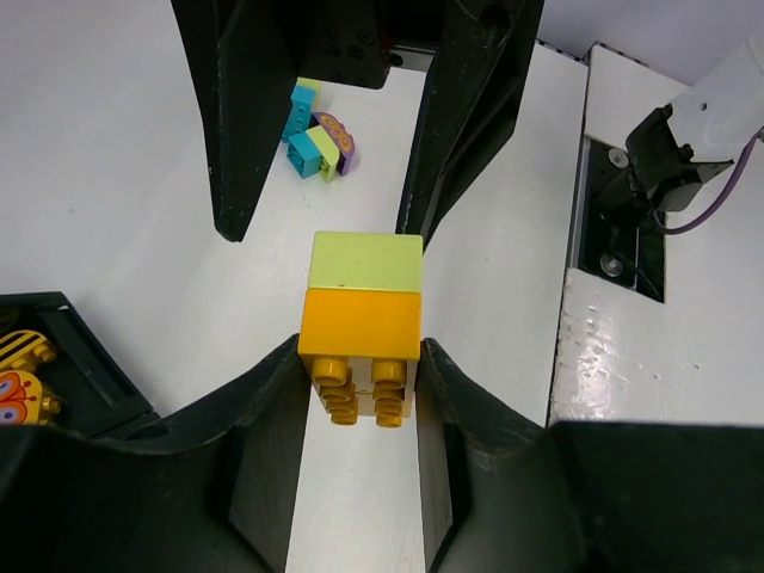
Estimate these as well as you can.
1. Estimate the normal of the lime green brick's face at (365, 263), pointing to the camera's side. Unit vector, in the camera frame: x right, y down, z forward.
x=-0.01, y=-0.49, z=-0.87
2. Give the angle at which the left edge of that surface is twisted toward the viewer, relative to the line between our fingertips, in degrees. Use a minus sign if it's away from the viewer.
-1
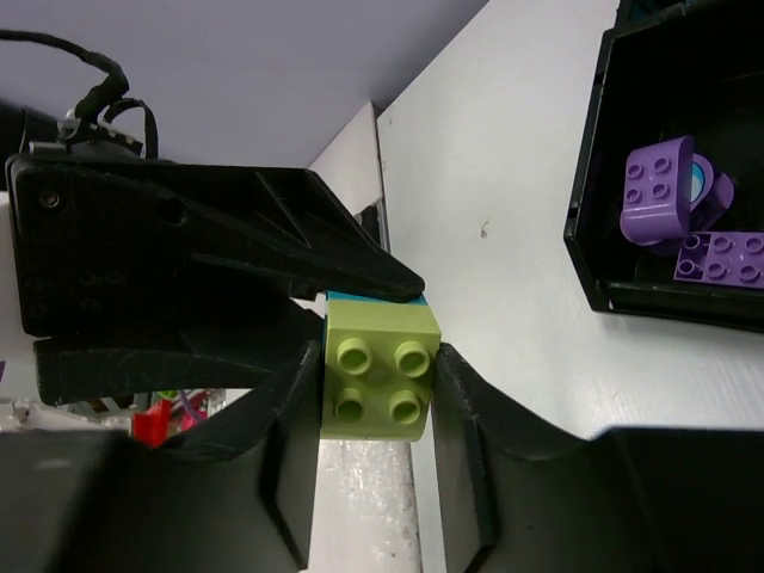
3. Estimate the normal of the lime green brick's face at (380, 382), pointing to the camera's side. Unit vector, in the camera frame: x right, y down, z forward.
x=0.04, y=0.31, z=-0.95
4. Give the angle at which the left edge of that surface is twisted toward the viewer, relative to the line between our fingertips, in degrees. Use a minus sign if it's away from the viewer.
3
